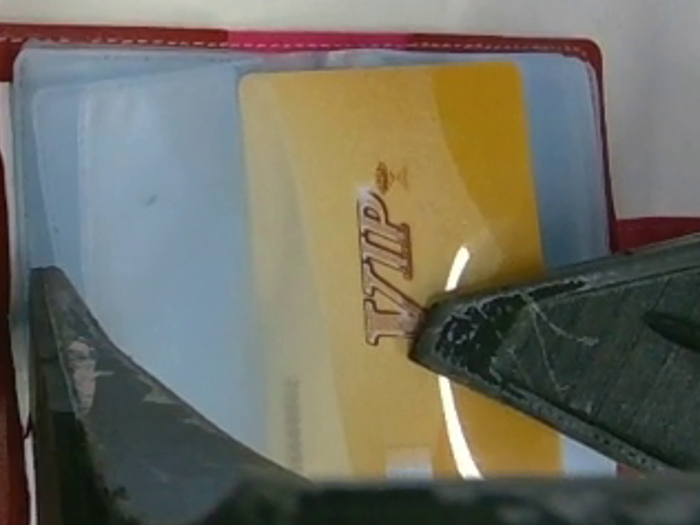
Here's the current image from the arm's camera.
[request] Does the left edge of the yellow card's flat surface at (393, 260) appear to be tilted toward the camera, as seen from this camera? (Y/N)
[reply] Y
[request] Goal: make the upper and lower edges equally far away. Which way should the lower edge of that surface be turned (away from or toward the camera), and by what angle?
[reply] turn it 4 degrees toward the camera
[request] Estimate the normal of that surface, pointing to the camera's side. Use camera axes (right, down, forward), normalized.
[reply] [0.56, 0.06, -0.82]
